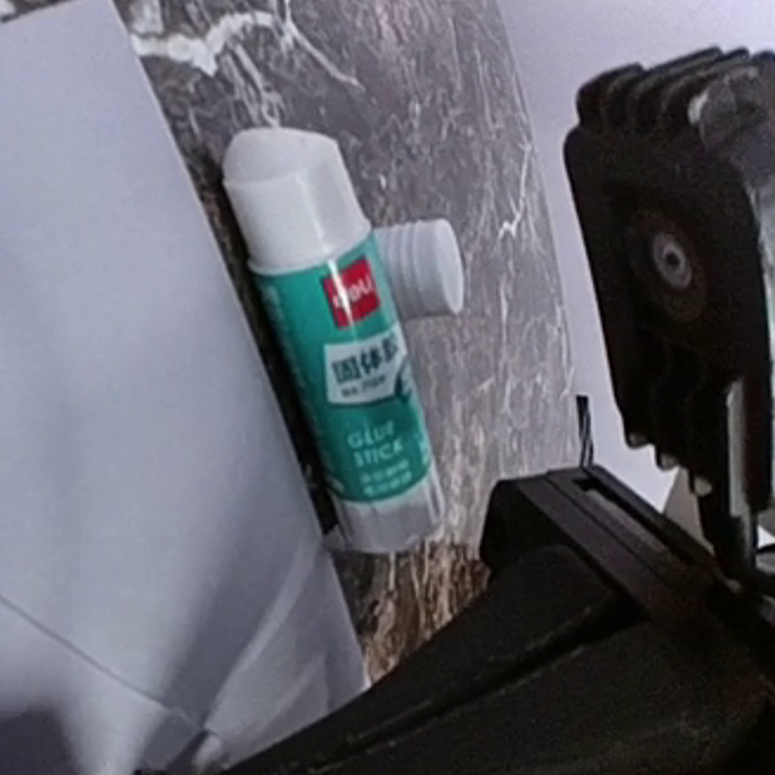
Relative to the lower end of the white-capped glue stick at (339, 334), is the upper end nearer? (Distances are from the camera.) Yes
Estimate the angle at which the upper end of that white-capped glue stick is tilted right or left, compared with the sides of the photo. Left by 17 deg
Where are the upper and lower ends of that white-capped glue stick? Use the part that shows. (267, 122) and (398, 550)
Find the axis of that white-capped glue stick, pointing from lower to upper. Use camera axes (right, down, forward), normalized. (-0.23, -0.84, -0.49)
